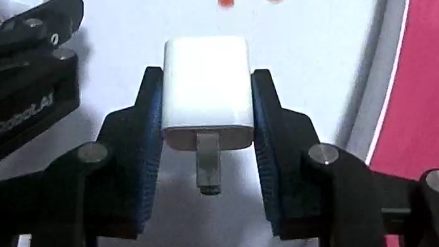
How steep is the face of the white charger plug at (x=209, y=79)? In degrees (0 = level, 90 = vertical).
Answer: 10°
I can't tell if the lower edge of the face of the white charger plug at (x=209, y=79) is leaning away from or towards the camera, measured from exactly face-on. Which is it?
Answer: towards the camera
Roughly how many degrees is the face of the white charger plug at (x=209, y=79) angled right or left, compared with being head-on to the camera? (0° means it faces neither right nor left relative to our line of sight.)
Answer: 0°
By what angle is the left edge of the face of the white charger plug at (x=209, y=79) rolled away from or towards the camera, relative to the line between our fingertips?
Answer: away from the camera by 1°
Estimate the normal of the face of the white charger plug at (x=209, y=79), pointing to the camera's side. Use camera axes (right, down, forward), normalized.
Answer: [0.02, -0.28, -0.96]
